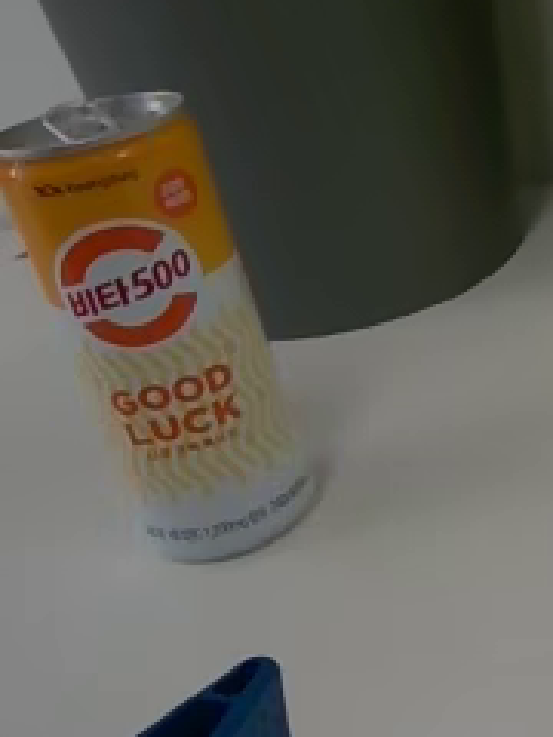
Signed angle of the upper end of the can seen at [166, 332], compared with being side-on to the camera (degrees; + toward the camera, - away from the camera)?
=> 21
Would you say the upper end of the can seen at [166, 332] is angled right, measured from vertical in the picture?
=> no
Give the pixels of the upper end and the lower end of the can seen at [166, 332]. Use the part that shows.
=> [86, 101] and [242, 552]
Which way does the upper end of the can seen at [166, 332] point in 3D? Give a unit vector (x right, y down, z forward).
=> x=-0.26, y=-0.88, z=-0.40
